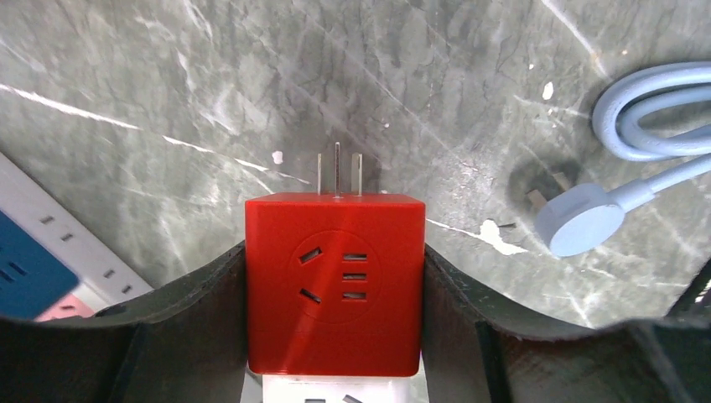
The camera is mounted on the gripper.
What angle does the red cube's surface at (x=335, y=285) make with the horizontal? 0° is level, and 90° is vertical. 29 degrees
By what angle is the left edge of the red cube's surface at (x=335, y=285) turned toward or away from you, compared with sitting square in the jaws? 1 degree toward me
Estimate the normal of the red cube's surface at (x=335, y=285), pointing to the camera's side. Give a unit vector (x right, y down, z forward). [0.01, -0.16, -0.99]
